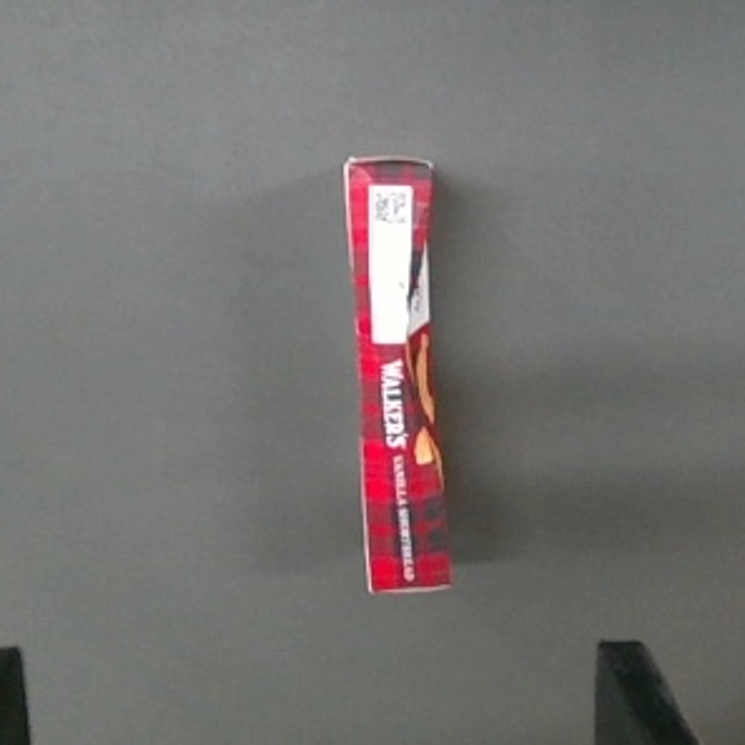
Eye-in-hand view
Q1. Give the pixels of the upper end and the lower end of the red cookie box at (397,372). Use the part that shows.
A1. (388,157) and (407,591)

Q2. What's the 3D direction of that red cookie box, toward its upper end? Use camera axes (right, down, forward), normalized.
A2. x=-0.05, y=-0.93, z=-0.37

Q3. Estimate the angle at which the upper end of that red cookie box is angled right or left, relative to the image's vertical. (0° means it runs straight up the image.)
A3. left by 2°

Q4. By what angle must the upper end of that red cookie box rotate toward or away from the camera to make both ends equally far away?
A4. turn it away from the camera by 23°

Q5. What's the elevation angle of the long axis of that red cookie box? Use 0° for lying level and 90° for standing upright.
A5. 11°

